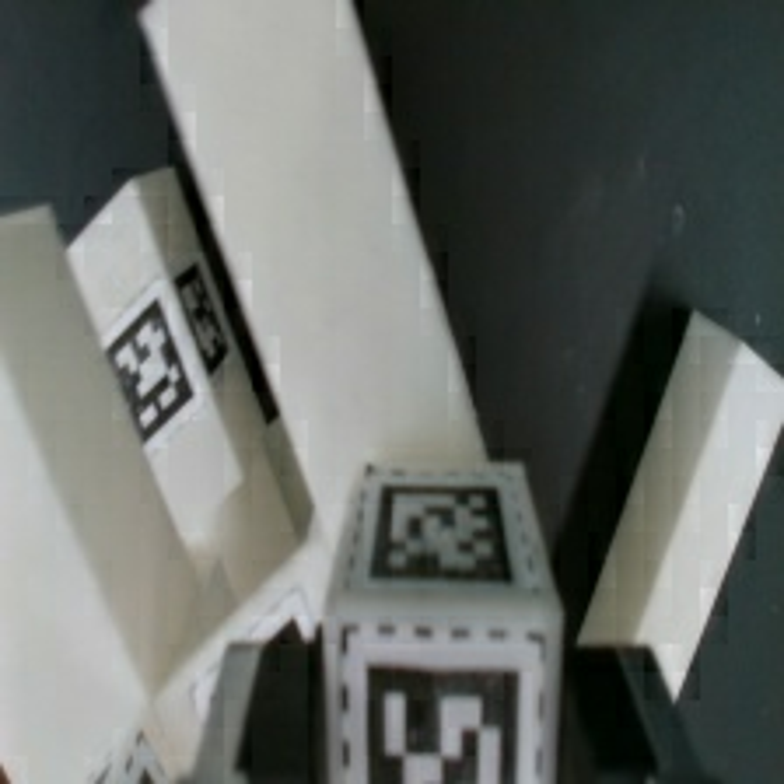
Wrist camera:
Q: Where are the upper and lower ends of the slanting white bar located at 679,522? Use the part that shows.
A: 748,349 and 614,685
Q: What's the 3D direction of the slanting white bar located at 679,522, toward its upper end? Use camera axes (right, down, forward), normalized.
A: (0.46, -0.85, -0.25)
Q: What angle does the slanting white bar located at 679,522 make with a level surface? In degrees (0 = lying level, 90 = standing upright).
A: 1°
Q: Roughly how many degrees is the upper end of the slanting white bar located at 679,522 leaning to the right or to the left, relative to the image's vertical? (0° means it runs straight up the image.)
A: To the right by 22°
